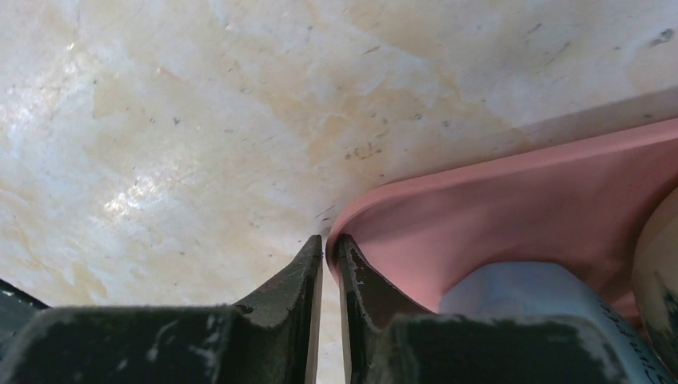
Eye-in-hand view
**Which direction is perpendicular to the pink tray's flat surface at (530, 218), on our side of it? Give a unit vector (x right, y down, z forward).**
[-0.08, 0.61, -0.79]

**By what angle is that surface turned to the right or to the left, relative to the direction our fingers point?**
5° left

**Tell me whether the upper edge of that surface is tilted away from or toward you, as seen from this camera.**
Toward

